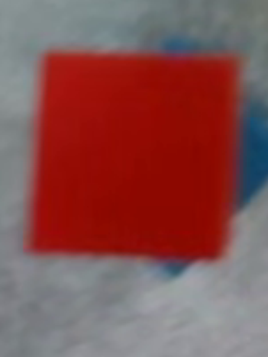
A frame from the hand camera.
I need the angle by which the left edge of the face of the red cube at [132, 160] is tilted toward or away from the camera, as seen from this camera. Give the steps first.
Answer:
Normal (right, down, forward): (-0.07, 0.16, -0.98)
Result: 4 deg away from the camera
